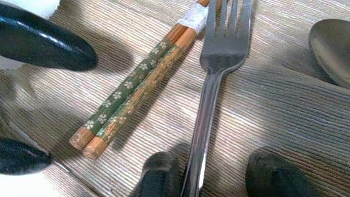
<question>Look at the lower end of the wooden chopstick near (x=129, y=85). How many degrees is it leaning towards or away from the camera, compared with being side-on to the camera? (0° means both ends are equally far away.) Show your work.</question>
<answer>Ends: lower (x=75, y=148); upper (x=183, y=23)
Axis, upper to lower (right, down, forward): [-0.55, 0.71, -0.43]
Result: 24° towards</answer>
